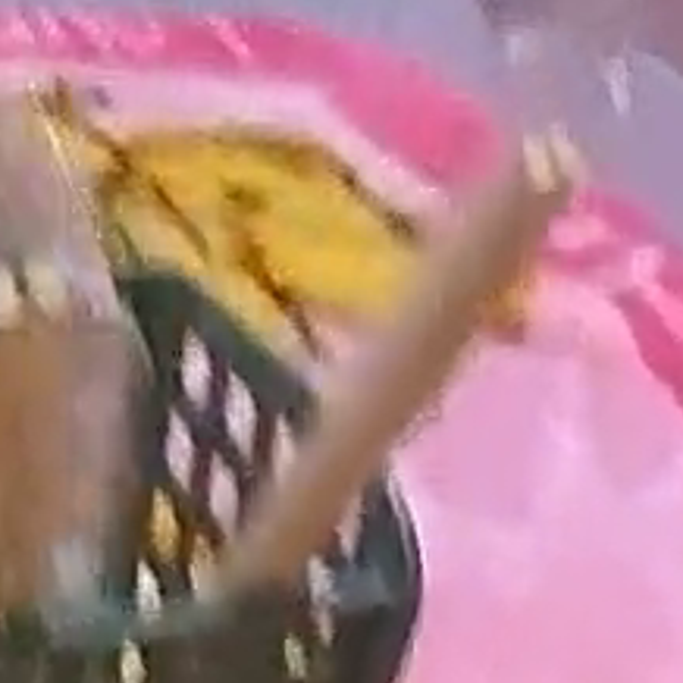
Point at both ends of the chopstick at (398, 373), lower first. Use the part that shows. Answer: (229, 608) and (565, 136)
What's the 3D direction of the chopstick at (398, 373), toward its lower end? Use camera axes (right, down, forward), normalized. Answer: x=-0.43, y=0.64, z=0.64
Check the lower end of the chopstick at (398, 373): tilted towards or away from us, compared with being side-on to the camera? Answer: away from us
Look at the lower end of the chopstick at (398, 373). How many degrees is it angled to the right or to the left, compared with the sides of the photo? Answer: 35 degrees to the left
